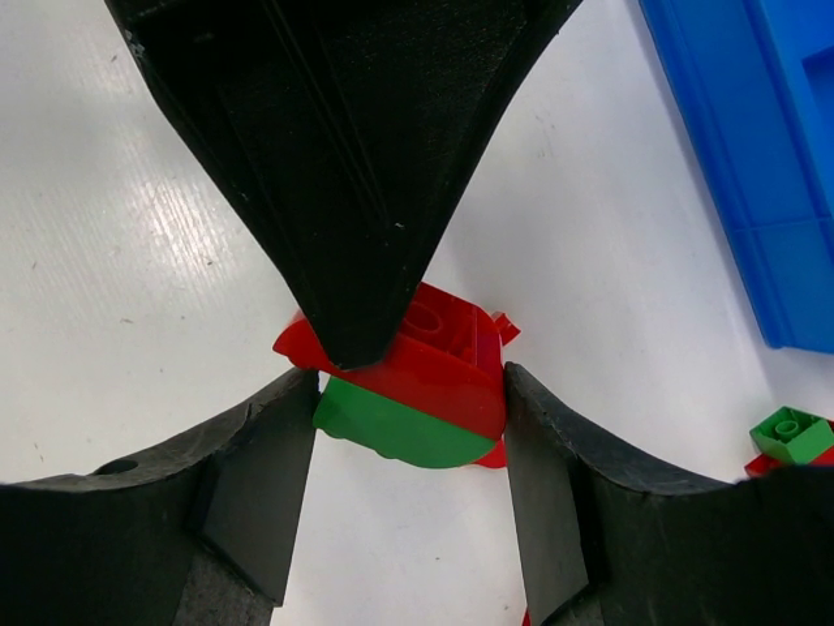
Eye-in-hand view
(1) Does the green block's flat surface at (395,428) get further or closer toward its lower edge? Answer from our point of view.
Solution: further
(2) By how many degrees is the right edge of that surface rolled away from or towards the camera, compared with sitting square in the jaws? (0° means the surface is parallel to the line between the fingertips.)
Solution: 6° towards the camera
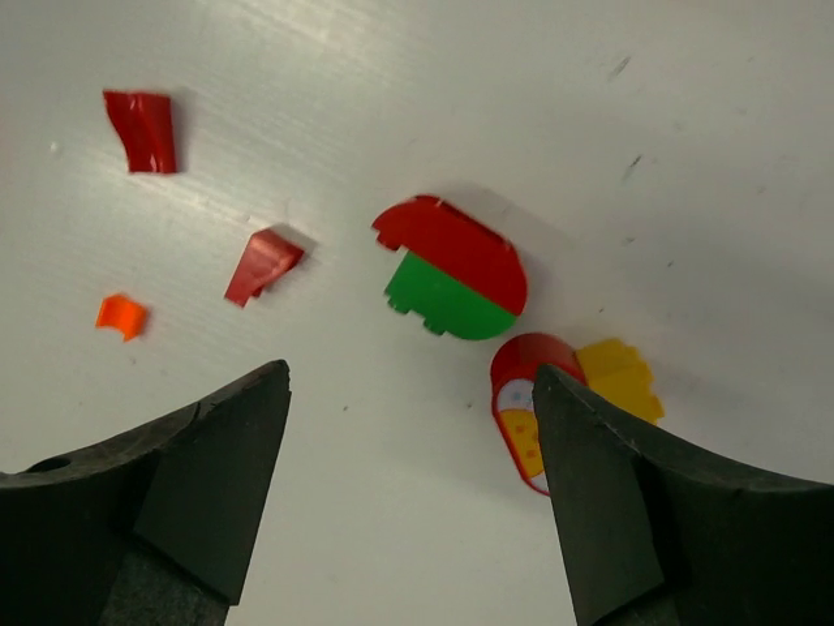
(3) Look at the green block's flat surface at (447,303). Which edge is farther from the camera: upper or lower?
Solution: the lower edge
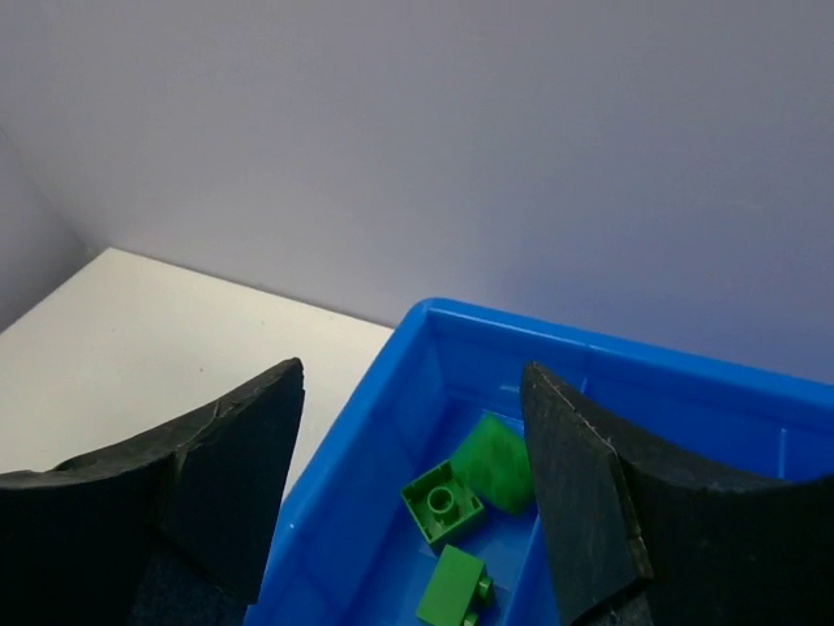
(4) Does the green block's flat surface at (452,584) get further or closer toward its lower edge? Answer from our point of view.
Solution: closer
